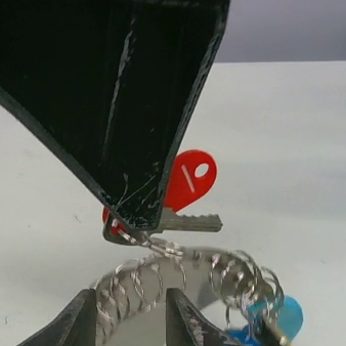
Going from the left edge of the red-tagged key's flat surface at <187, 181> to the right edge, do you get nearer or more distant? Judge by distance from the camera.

more distant

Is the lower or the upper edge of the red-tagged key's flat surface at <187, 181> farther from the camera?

the lower edge

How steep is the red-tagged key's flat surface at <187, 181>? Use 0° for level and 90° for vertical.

86 degrees

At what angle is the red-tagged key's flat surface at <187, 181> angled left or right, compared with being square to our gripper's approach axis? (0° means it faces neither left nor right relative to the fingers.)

21 degrees right

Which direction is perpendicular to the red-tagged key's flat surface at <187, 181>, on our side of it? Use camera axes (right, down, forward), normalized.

[0.43, 0.43, -0.79]

